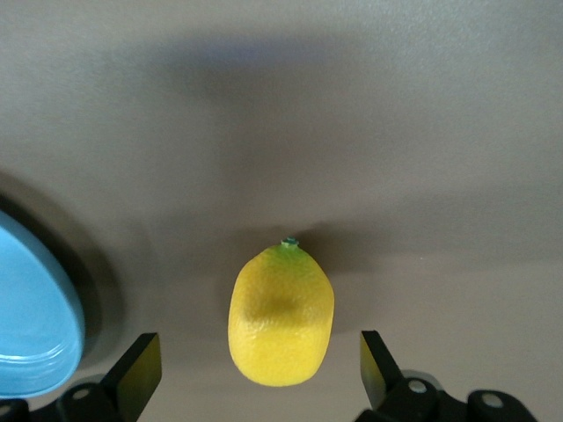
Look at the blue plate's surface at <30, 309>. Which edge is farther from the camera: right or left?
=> Left.
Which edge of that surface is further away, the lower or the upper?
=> Lower.
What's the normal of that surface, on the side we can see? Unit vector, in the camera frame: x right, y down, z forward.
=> [-0.16, 0.41, -0.90]
